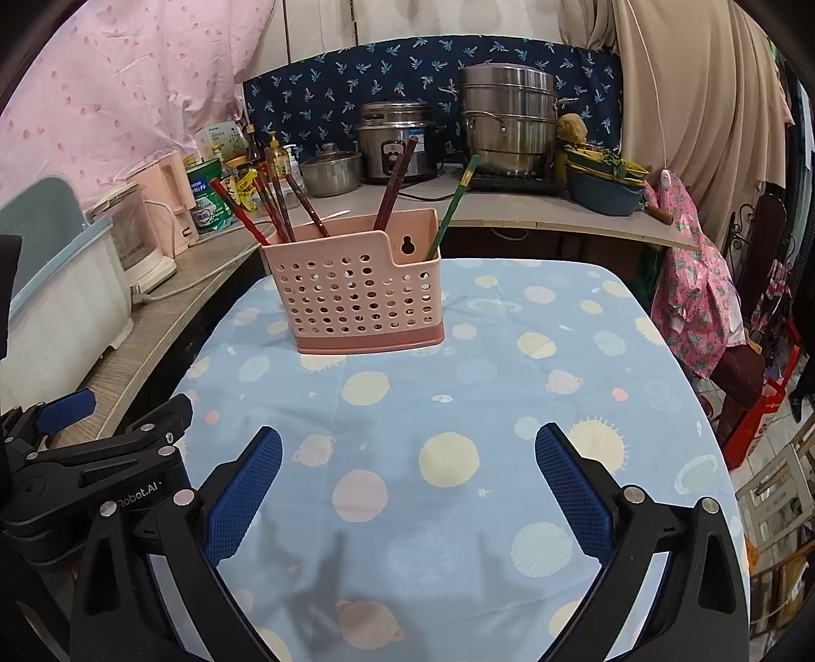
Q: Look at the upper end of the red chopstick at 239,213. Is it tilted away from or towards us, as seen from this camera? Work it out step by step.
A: Ends: upper 211,179; lower 268,246
Axis, lower to upper (right, down, forward): (-0.35, -0.53, -0.77)
Result: Towards.
